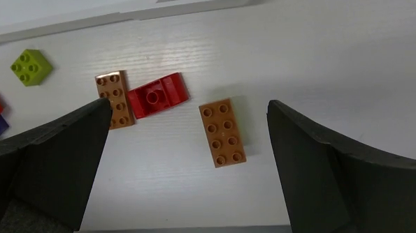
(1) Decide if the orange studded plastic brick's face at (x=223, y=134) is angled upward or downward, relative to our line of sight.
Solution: down
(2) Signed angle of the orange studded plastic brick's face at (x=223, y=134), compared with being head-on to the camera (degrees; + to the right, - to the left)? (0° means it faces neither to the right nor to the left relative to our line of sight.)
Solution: -4
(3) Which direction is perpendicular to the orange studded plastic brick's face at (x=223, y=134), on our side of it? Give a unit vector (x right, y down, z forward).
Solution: [-0.12, 0.21, -0.97]
